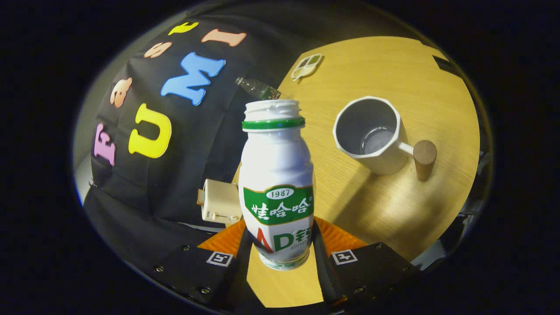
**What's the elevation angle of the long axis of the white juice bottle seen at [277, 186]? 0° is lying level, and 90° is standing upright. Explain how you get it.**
Ends: lower [285, 270]; upper [272, 99]
Axis, upper to lower (right, down, forward): [0.05, 0.99, 0.14]
Up: [-0.74, -0.30, -0.60]
Result: 25°

